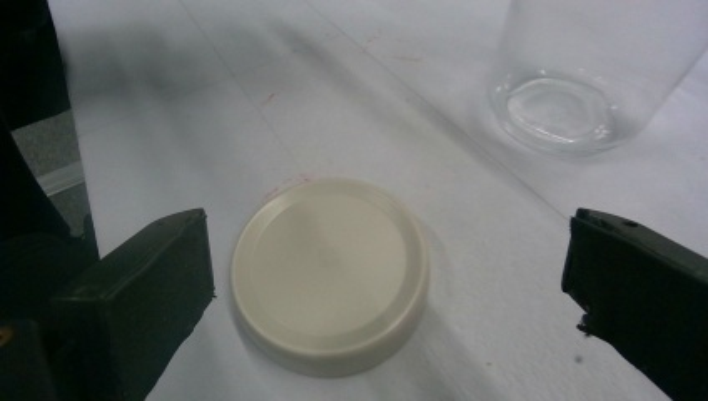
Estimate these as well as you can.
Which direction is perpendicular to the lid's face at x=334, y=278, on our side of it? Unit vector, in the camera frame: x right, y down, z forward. (-0.05, -0.60, -0.80)
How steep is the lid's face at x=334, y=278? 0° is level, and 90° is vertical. 1°
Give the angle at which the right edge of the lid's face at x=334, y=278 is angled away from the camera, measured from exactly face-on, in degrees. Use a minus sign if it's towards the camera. -6
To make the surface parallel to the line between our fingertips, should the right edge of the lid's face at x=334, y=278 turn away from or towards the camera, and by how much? turn it away from the camera by 3°
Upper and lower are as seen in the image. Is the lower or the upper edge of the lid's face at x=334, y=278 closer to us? lower
